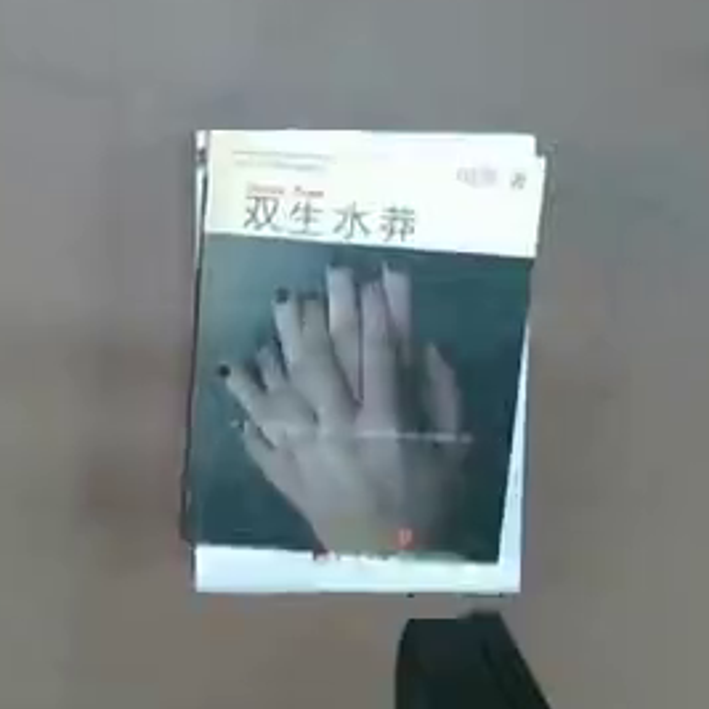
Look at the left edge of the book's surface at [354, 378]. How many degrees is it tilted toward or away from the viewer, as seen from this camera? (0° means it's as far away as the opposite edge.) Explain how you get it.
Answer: Normal (right, down, forward): [0.09, 0.15, -0.98]
Result: 5 deg toward
